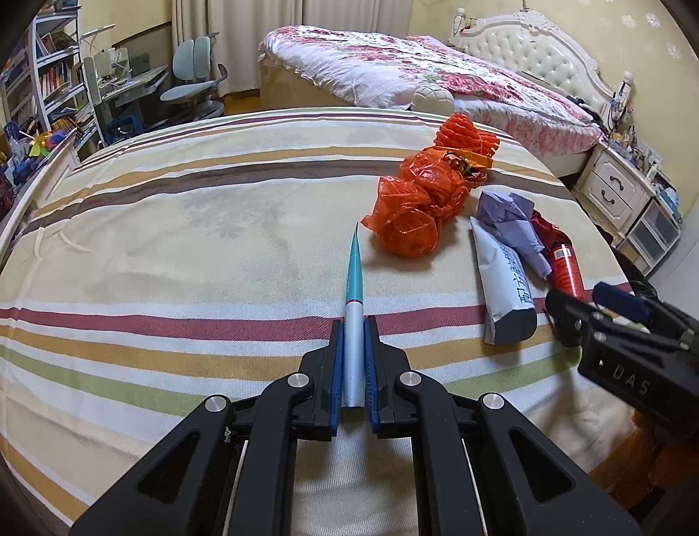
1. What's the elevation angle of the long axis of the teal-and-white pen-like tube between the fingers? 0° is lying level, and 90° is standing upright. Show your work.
Ends: upper 354,227; lower 353,406
Axis, lower to upper (right, down, forward): x=0.02, y=-0.69, z=0.72
Up: x=0.05, y=-0.61, z=-0.79
Result: 8°.
